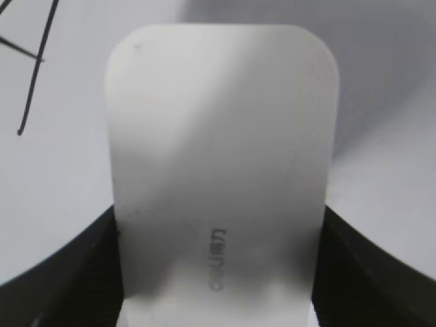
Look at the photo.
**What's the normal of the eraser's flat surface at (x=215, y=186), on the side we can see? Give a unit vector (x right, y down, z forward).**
[-0.04, 0.30, -0.95]

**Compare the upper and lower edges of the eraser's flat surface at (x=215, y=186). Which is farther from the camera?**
Lower.

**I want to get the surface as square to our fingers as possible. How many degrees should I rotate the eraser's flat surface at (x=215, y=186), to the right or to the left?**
Turn it right by 4 degrees.

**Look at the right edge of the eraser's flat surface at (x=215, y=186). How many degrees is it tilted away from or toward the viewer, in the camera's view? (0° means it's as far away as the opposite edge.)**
Toward by 3 degrees.

